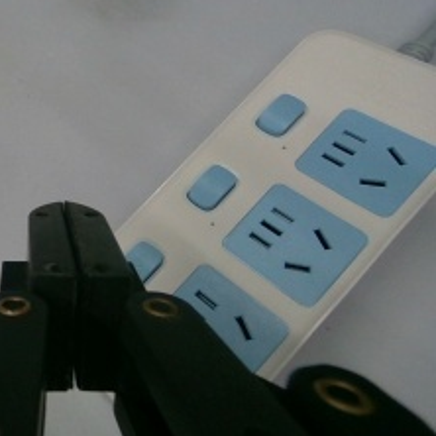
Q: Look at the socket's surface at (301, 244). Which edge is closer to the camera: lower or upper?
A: lower
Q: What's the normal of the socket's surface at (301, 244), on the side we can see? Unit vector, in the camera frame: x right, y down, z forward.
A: [0.16, -0.39, -0.91]
